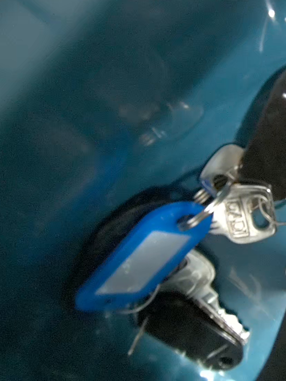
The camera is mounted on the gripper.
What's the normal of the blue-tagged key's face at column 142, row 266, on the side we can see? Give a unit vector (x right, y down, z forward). x=0.01, y=0.59, z=-0.81
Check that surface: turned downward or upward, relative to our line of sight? downward
